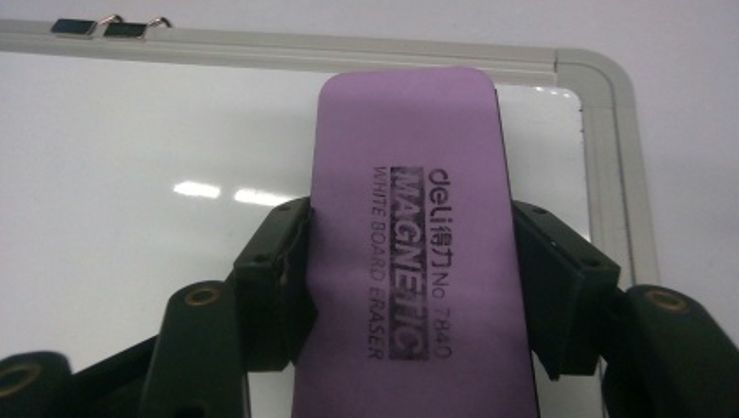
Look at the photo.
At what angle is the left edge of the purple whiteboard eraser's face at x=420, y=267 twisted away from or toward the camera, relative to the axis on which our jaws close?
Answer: 6° away
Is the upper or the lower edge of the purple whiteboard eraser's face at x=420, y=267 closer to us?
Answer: lower
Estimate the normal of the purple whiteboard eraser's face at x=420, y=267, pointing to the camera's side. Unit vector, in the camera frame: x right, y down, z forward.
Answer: (-0.09, -0.31, -0.95)
